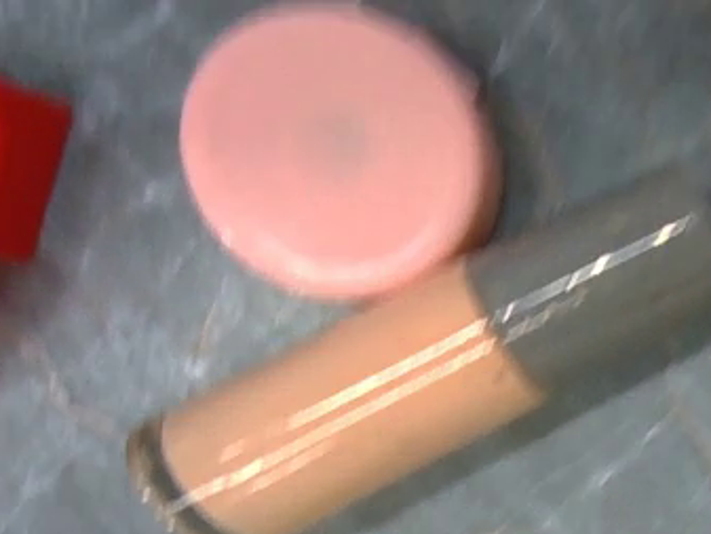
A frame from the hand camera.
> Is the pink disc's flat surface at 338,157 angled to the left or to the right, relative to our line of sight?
Left.
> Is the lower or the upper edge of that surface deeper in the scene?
Upper.
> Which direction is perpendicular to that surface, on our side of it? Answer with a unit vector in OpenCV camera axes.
(-0.37, -0.08, -0.93)
